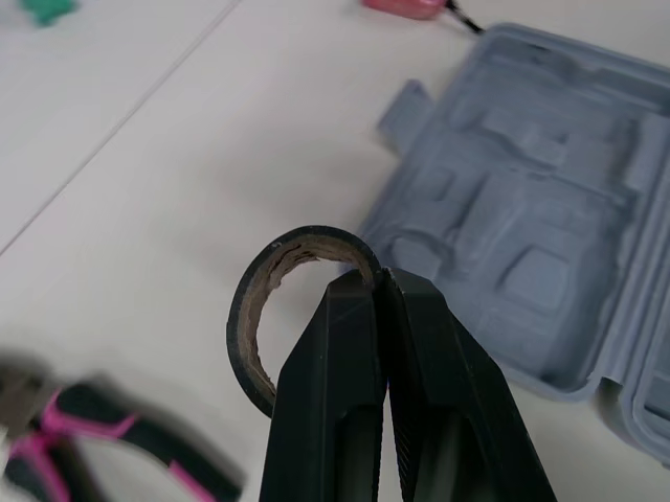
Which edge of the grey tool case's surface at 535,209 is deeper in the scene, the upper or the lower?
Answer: Upper
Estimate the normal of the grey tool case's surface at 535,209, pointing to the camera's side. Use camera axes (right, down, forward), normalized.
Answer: x=-0.11, y=-0.42, z=-0.90
